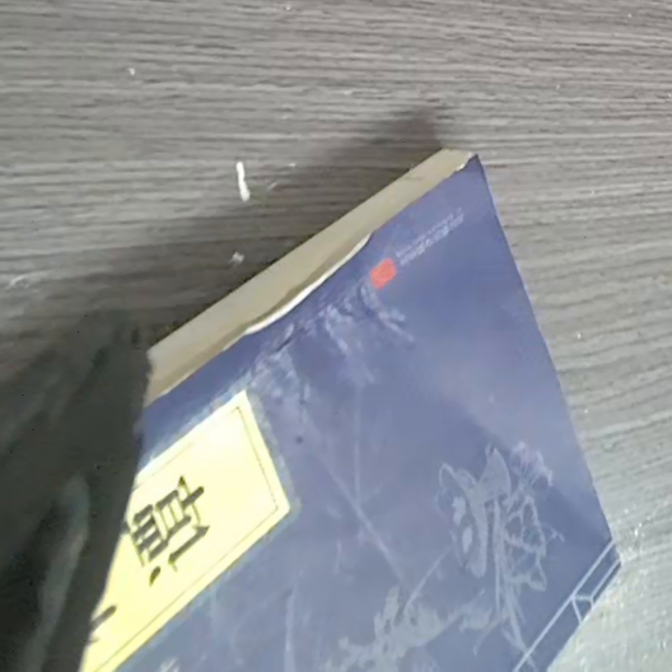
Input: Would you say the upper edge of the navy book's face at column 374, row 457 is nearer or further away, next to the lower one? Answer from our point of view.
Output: Nearer
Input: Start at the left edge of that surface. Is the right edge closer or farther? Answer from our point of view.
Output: Farther
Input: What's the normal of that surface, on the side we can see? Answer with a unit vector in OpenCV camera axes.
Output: (0.44, 0.26, -0.86)
